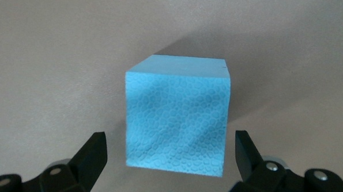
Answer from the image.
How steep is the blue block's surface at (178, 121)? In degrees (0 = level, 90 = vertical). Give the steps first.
Normal (right, down, forward): (-0.17, 0.31, -0.94)
Up: (-0.16, 0.32, -0.93)
Result: 1°
